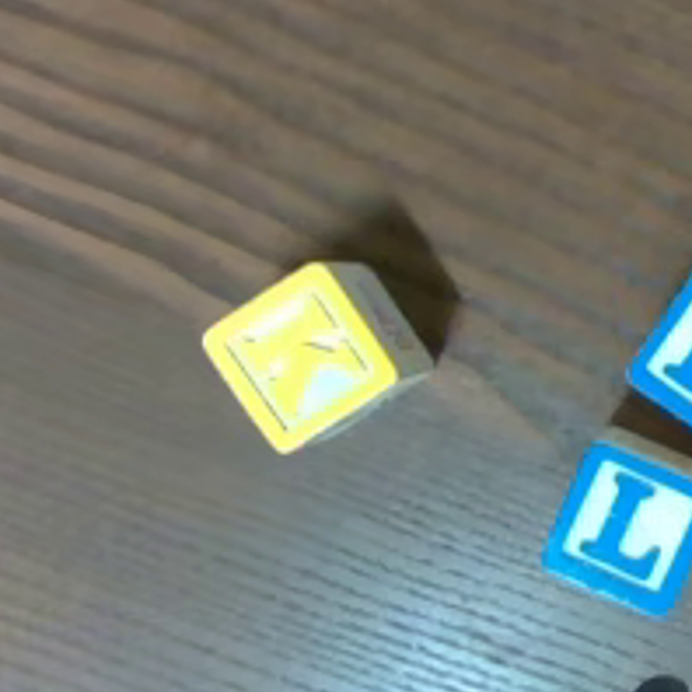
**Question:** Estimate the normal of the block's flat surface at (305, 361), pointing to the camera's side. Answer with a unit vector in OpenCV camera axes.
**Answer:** x=-0.31, y=0.04, z=-0.95

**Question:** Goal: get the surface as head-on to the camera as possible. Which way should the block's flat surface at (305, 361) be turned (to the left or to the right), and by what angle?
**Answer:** Turn it 20 degrees to the right

